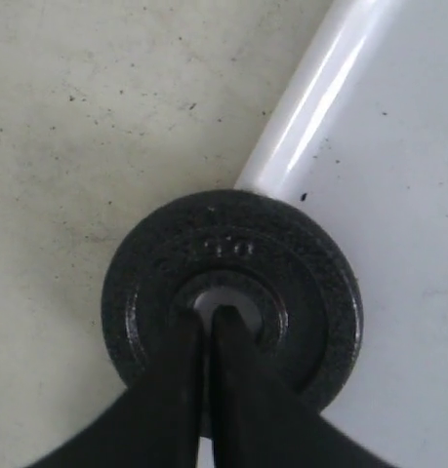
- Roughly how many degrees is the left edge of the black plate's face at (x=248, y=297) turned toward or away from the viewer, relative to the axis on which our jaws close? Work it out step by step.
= Normal (right, down, forward): (-0.18, 0.21, -0.96)
Line between the fingertips: (1.00, 0.02, 0.06)
Result: Away from the viewer by 13°.
